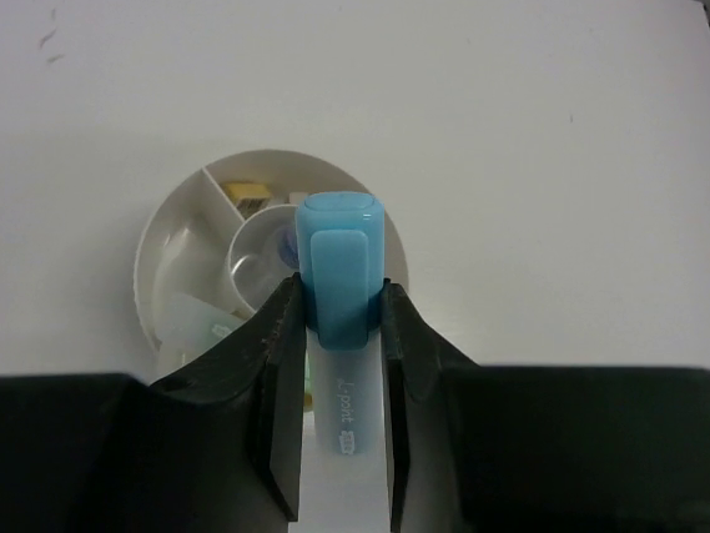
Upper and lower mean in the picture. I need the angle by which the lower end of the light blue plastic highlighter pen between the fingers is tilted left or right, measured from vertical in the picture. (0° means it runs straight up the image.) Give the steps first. Ends: lower (351, 458); upper (340, 192)
Result: 2° right
